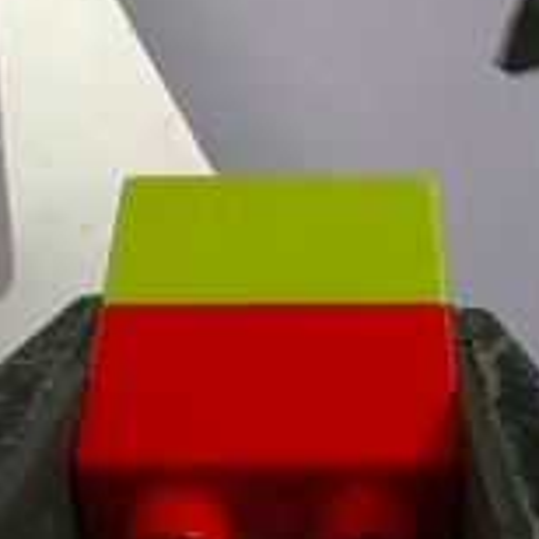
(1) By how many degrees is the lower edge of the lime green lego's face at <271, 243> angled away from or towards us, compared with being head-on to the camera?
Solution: Towards us by 49°.
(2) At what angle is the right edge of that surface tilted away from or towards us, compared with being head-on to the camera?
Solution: Towards us by 3°.
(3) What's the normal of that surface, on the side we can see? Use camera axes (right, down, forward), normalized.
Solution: x=-0.04, y=-0.74, z=-0.67
